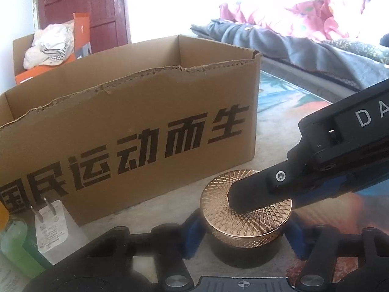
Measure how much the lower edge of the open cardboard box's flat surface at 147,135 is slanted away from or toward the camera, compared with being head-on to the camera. 29 degrees away
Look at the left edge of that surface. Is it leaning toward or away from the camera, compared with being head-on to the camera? Toward
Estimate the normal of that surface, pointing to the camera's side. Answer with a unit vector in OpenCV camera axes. [0.39, 0.52, -0.76]
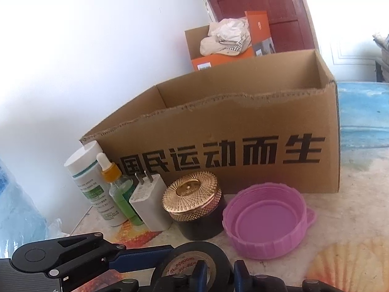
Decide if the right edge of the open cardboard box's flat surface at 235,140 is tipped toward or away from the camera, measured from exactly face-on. Toward
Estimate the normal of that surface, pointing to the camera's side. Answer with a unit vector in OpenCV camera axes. [-0.36, 0.57, -0.74]
